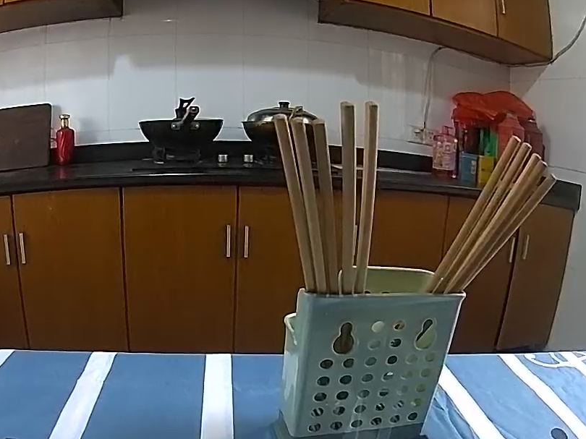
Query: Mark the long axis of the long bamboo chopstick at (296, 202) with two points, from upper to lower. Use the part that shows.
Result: (279, 114) and (311, 290)
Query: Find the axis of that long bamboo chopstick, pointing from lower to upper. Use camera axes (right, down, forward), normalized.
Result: (-0.15, -0.82, -0.55)
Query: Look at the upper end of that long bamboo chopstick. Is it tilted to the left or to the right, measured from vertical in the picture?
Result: Left
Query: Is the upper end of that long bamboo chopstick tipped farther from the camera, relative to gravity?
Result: Nope
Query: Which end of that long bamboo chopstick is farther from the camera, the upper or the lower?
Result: Lower
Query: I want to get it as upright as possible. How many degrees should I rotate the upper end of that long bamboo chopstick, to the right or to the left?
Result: Turn it 12° right
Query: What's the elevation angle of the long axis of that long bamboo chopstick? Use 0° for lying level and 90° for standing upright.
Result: 63°
